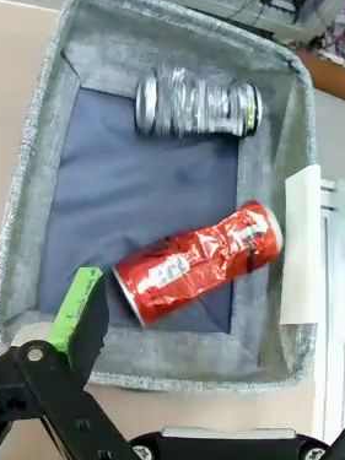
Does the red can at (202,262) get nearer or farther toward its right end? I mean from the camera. Farther
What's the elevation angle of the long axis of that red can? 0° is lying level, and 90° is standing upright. 1 degree
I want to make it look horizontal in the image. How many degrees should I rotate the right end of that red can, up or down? Turn it down by 25 degrees
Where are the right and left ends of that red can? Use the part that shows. (279,225) and (124,296)
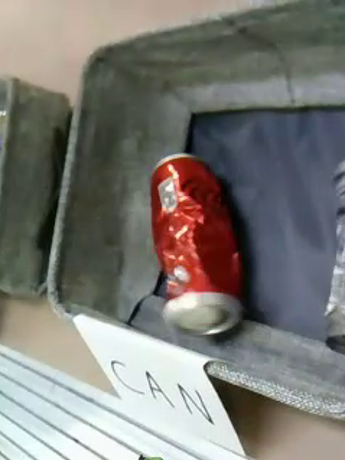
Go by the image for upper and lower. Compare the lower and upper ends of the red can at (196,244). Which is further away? The upper end
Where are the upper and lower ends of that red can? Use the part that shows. (181,154) and (206,334)
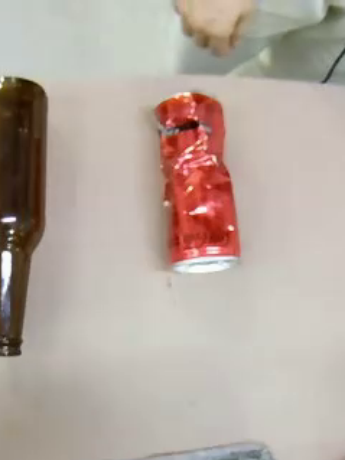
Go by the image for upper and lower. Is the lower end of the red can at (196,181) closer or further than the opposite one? Closer
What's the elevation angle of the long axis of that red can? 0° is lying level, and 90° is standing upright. 6 degrees
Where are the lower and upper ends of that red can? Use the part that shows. (203,271) and (186,92)
